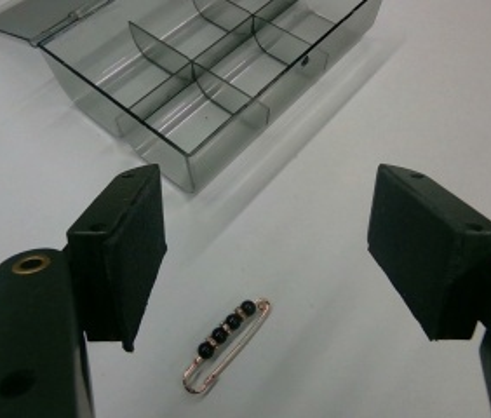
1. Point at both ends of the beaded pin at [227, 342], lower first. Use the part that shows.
[187, 389] and [264, 298]
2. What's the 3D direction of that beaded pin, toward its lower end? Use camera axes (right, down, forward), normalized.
(-0.65, 0.68, -0.33)
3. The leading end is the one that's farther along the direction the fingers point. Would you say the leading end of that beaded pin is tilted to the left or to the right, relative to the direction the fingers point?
Right
